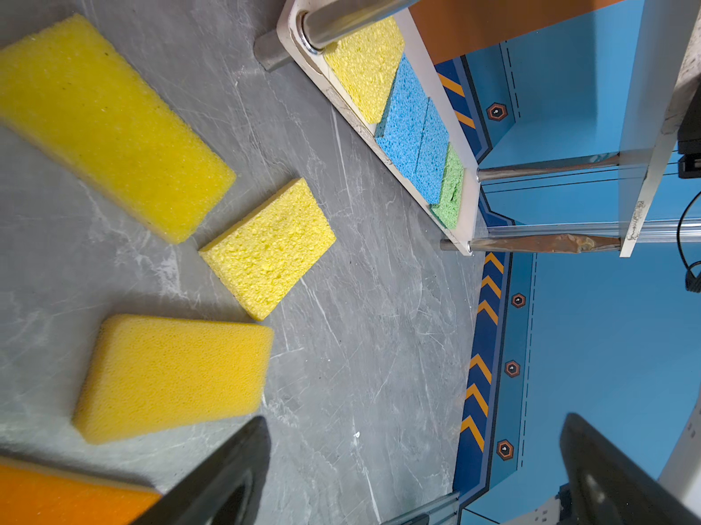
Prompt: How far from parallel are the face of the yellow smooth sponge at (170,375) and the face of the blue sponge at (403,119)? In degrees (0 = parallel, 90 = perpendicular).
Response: 1°

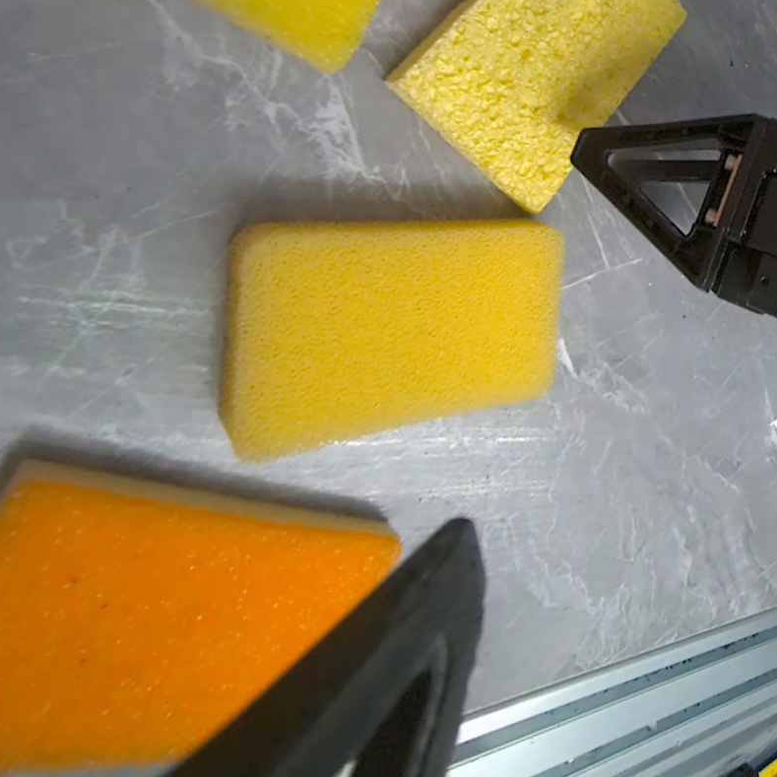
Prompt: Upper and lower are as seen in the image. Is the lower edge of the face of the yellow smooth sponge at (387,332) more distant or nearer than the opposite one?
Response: More distant

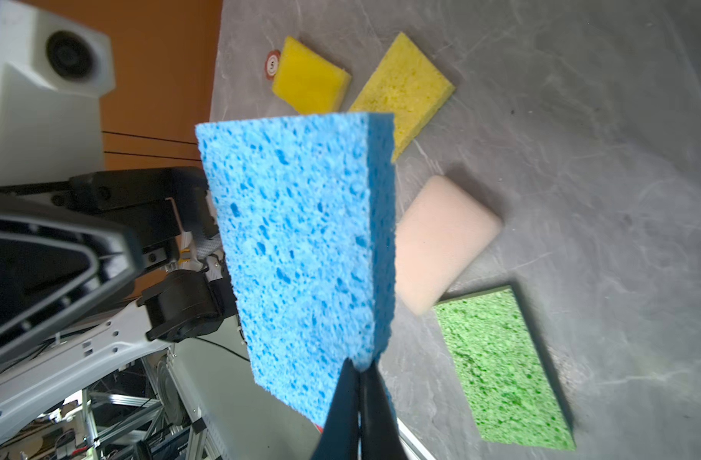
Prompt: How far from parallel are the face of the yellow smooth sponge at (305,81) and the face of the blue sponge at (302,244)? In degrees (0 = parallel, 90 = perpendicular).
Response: 13°

